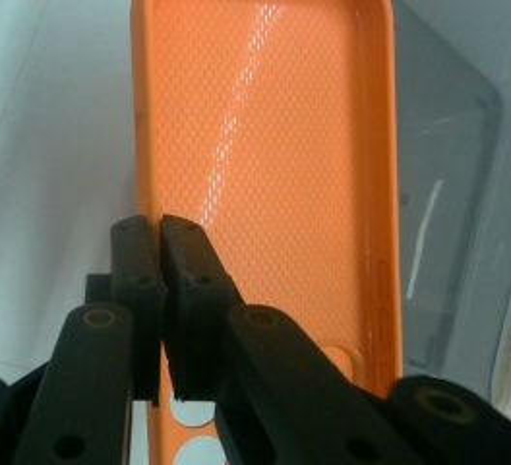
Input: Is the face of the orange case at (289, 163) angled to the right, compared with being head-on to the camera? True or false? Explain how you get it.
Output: Normal (right, down, forward): x=0.51, y=0.04, z=-0.86
Result: true
